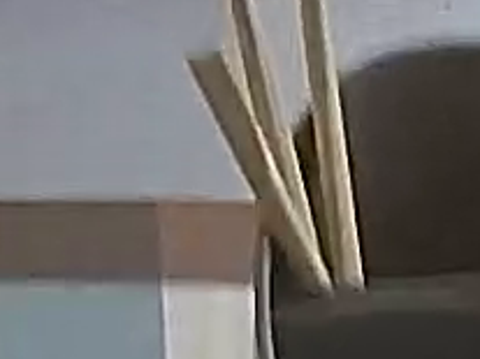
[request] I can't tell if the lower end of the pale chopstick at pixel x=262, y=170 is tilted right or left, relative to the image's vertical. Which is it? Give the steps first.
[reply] Ends: lower x=321, y=292; upper x=203, y=49
Result: right
